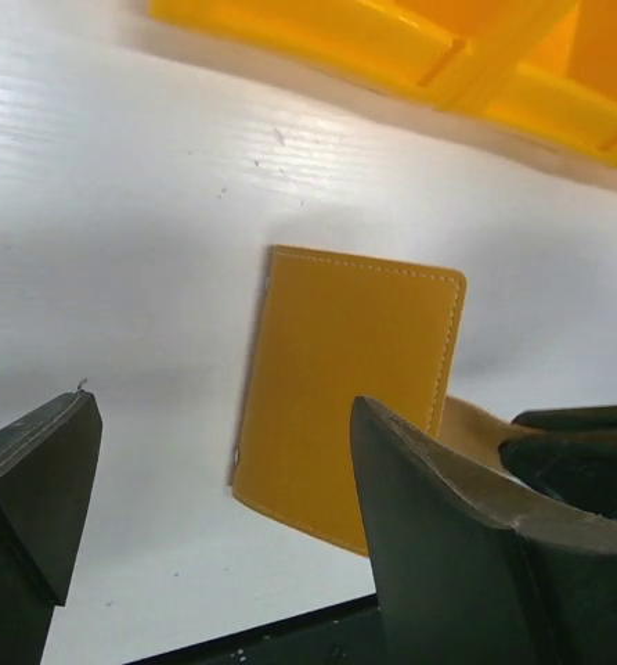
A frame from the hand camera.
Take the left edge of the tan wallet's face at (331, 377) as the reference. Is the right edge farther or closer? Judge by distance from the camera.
closer
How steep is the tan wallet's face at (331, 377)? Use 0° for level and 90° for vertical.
67 degrees
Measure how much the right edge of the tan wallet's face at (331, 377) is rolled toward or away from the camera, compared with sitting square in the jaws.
toward the camera by 35 degrees
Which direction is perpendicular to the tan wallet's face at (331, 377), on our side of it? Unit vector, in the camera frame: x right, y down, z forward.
[-0.50, -0.02, -0.87]
